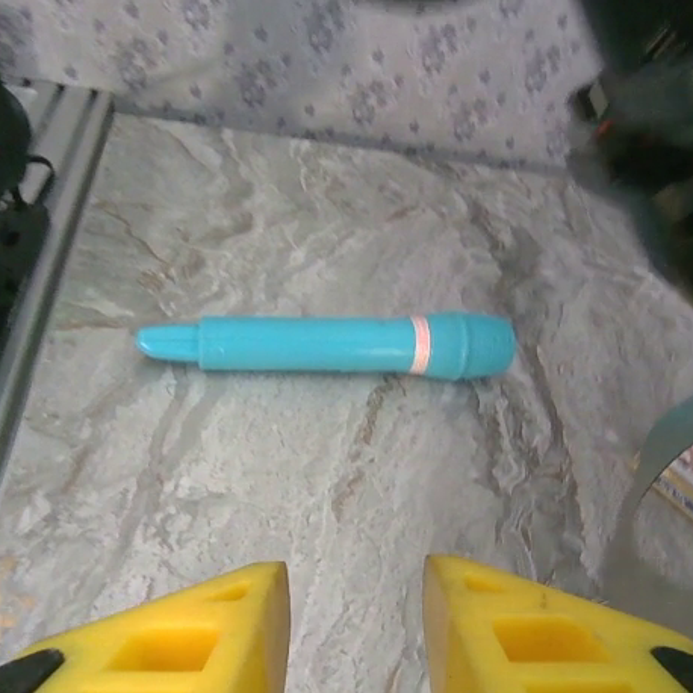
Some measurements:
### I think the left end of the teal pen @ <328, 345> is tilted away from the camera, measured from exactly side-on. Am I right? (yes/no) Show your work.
Ends: left <138, 342>; right <515, 348>
Axis, right to left (right, down, forward): [-0.98, -0.01, -0.20]
Result: no

